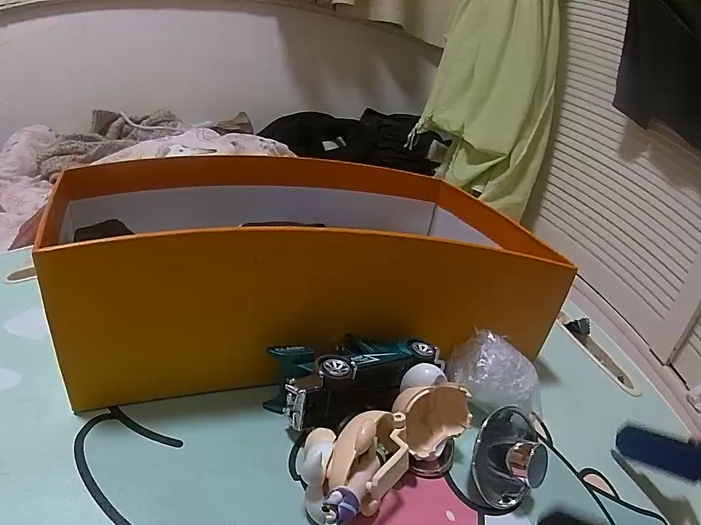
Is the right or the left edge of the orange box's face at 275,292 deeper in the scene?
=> Right.
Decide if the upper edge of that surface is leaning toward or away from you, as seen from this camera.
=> Toward.
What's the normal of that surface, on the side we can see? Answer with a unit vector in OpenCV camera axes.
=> (0.44, 0.45, -0.78)
